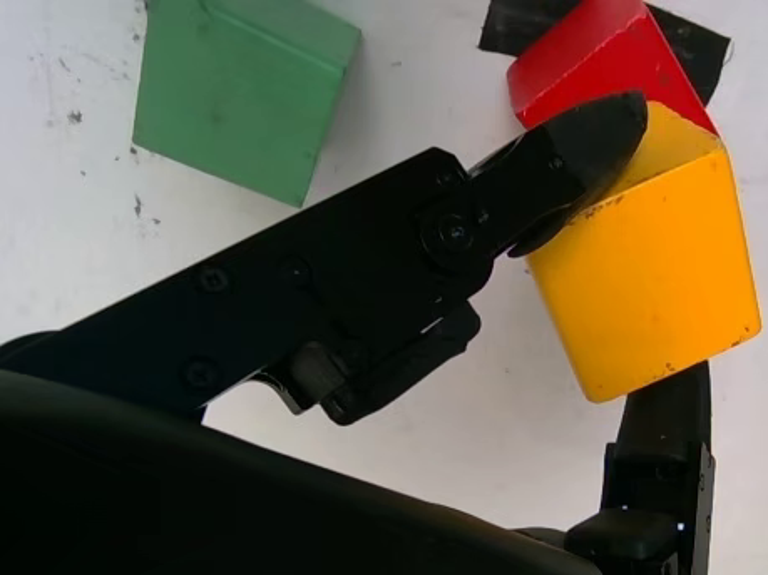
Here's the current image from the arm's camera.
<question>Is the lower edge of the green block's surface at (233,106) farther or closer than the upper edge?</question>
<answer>Farther.</answer>
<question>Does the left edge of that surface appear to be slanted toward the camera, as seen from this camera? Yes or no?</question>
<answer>No.</answer>
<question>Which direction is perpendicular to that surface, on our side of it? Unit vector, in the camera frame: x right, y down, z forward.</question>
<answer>(-0.08, 0.54, -0.84)</answer>
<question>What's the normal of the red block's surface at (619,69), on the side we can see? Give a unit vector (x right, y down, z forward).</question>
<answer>(-0.10, 0.51, -0.86)</answer>
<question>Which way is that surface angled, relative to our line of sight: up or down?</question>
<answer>Down.</answer>
